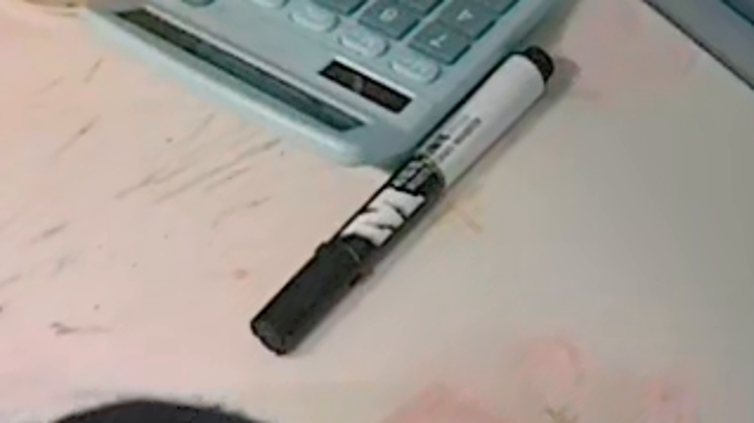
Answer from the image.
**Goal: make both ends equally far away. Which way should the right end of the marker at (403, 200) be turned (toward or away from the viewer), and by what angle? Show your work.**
Ends: right (547, 57); left (259, 343)
Axis, left to right (right, down, forward): [0.67, -0.62, 0.40]
Result: turn it 25° toward the viewer

